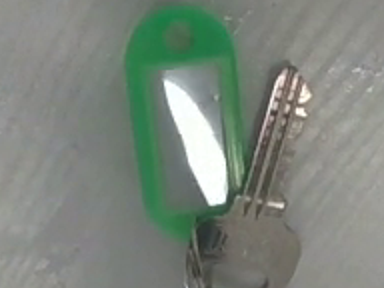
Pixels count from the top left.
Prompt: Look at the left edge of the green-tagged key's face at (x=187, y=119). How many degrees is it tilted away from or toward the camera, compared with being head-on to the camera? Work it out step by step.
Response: Normal (right, down, forward): [0.02, 0.22, -0.97]
Result: 1° toward the camera

